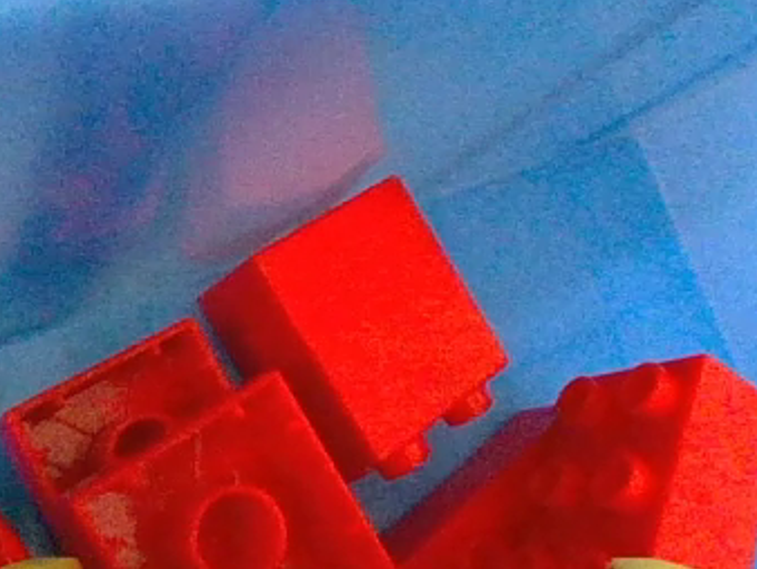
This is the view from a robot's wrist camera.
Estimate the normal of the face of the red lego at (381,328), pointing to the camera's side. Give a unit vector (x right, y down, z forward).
x=0.45, y=-0.24, z=-0.86

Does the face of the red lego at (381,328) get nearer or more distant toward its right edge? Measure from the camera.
More distant

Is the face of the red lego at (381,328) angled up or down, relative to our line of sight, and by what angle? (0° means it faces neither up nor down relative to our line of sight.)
Up by 13 degrees

